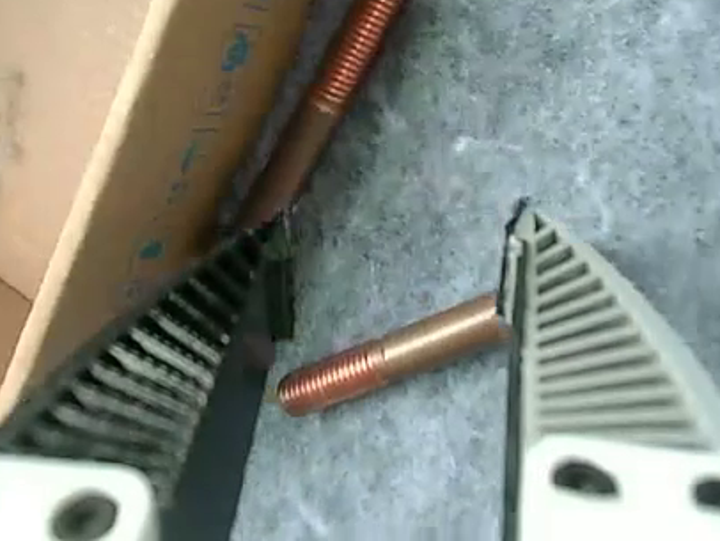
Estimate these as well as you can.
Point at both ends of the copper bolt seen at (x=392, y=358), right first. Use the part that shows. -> (x=503, y=314) and (x=279, y=403)
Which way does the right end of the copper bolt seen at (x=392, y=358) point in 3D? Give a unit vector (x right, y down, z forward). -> [0.83, -0.37, -0.41]
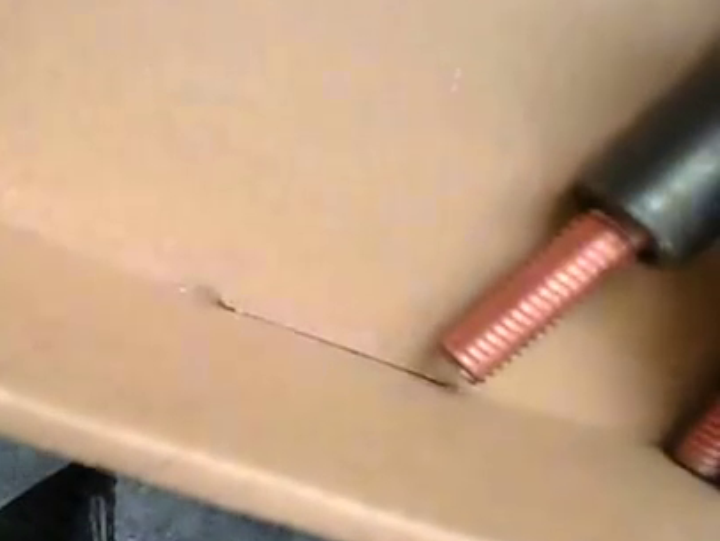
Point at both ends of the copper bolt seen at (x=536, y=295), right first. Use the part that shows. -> (x=627, y=217) and (x=454, y=367)
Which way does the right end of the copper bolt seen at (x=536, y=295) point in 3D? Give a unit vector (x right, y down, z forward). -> [0.71, -0.70, -0.02]
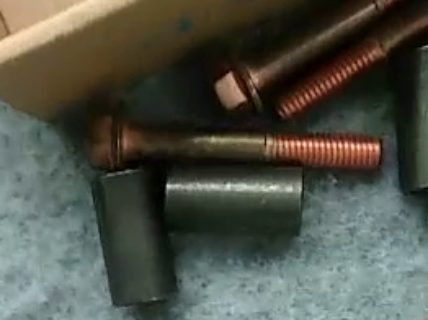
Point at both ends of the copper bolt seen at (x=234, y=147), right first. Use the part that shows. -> (x=382, y=152) and (x=89, y=142)
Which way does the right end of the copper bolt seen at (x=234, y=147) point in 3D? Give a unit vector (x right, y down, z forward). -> [1.00, 0.04, -0.01]
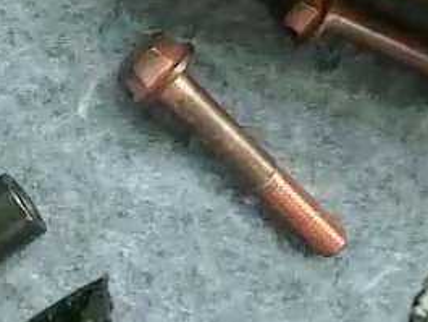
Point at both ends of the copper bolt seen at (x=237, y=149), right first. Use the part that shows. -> (x=341, y=250) and (x=136, y=51)
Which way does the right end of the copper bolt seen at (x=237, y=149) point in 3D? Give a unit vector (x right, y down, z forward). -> [0.68, 0.65, 0.34]
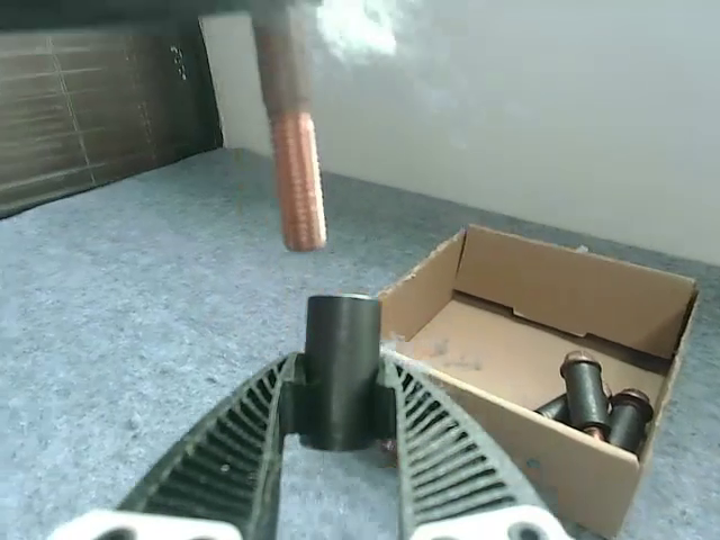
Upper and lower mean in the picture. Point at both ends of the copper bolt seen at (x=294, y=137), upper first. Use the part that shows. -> (x=277, y=8) and (x=309, y=250)
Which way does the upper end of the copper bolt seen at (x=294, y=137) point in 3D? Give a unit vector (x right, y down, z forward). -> [-0.11, -0.97, -0.21]
